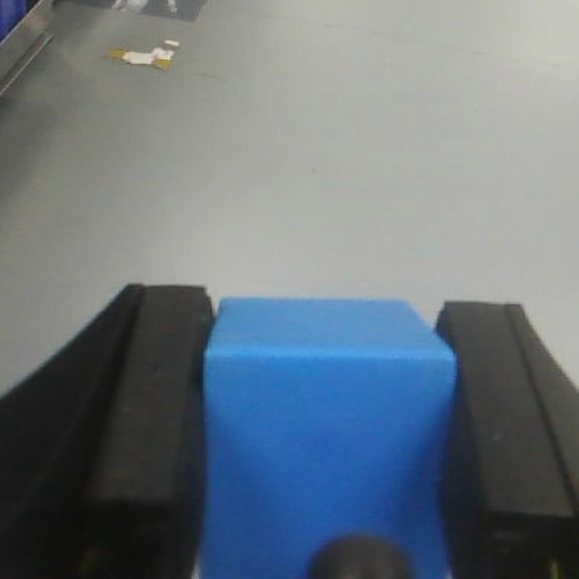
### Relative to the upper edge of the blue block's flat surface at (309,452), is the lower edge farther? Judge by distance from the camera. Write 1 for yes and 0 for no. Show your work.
Normal (right, down, forward): (-0.02, 0.34, -0.94)
Result: 1

